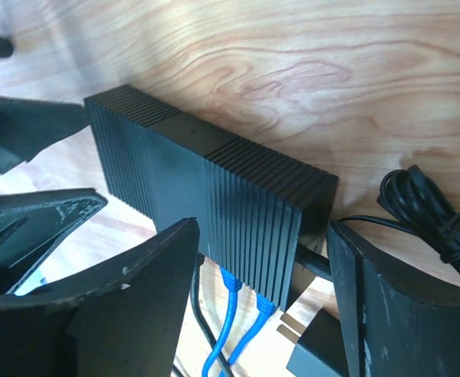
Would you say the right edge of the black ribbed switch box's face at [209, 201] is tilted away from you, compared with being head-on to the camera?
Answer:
nope
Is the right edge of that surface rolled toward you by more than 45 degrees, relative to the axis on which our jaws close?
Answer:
nope
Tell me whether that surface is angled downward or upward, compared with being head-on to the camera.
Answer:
downward
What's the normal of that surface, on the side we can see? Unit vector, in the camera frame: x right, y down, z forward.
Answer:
x=-0.66, y=0.42, z=-0.62
